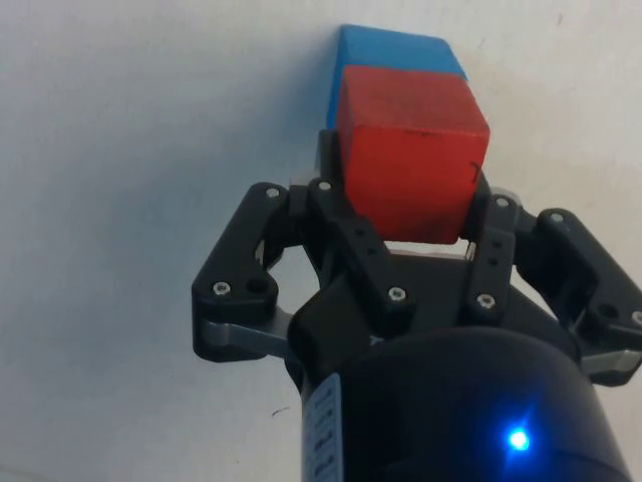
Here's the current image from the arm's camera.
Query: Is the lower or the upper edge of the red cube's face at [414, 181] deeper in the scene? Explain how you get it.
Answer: Normal (right, down, forward): (-0.02, 0.62, -0.79)
Result: Lower
